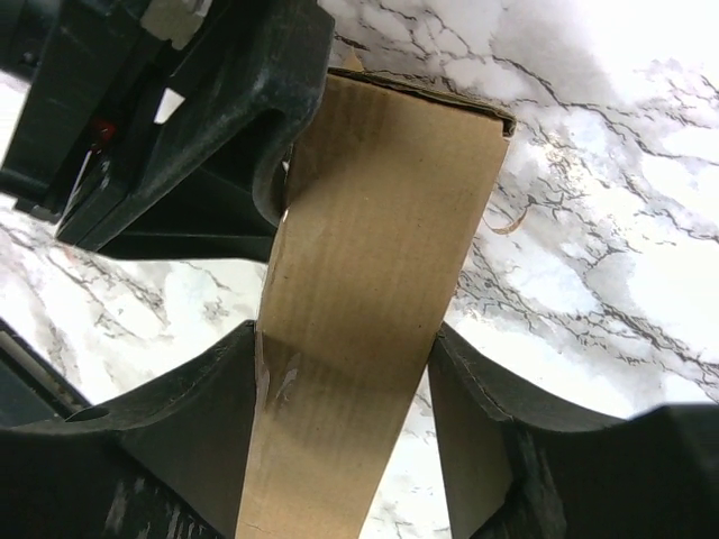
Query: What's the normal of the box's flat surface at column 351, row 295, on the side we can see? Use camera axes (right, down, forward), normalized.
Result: x=-0.13, y=0.35, z=-0.93
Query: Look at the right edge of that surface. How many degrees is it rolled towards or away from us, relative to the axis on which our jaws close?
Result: Towards by 7 deg
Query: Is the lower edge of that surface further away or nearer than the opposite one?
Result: Further away
